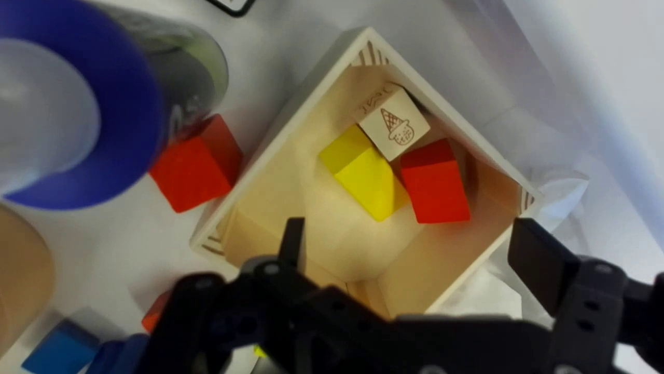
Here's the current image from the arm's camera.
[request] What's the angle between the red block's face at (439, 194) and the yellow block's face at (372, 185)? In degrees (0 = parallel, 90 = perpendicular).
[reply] 16°
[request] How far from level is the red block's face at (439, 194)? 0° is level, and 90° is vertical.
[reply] 16°
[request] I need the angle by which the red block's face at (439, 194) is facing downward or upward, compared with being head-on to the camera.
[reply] 29° downward
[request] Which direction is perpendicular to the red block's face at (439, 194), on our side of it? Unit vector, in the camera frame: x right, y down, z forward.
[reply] x=-0.11, y=0.46, z=-0.88
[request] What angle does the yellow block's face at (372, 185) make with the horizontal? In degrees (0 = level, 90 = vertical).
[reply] 6°
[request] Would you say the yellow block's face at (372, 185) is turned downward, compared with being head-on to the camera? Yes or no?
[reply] yes
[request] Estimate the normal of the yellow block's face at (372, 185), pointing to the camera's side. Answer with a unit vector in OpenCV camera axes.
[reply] x=0.17, y=0.42, z=-0.89
